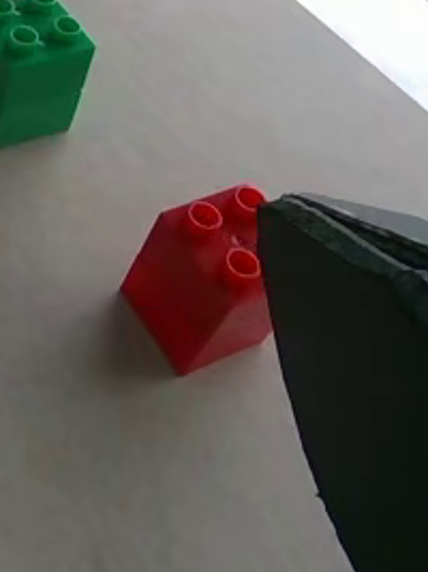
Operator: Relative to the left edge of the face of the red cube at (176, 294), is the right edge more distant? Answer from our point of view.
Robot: nope
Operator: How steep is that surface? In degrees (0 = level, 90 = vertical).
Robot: 85°
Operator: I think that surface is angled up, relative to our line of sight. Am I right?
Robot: nope
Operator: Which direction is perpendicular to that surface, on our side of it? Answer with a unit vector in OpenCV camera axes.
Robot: (-0.70, 0.27, -0.65)
